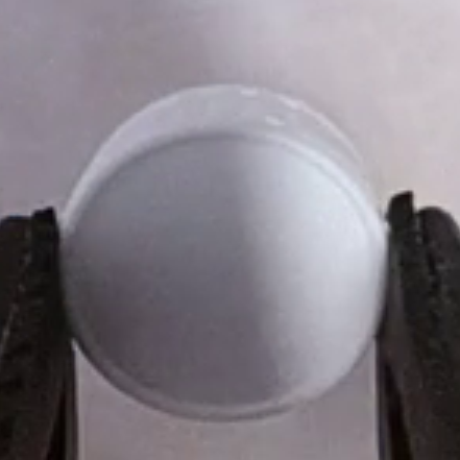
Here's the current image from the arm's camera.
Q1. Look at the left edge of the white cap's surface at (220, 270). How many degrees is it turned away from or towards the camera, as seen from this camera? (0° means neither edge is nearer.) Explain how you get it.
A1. Normal (right, down, forward): [-0.02, 0.18, -0.98]
Result: away from the camera by 1°

